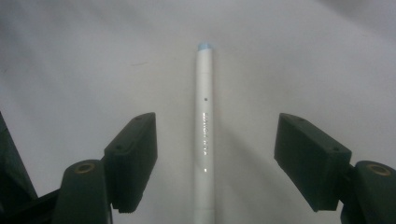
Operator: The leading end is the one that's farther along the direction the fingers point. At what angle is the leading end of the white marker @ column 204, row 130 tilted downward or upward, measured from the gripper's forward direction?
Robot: Up by 54°.
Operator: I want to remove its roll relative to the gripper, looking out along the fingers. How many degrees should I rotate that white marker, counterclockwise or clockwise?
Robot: Turn it CCW by 1°.
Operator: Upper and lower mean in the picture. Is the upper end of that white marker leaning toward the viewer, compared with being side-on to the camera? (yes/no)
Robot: No.
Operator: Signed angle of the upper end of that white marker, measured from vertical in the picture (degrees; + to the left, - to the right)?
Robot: 0
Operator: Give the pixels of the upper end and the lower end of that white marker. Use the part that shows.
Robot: column 204, row 43 and column 203, row 223
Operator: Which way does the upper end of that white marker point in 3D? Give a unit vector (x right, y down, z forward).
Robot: [0.02, -0.95, 0.32]
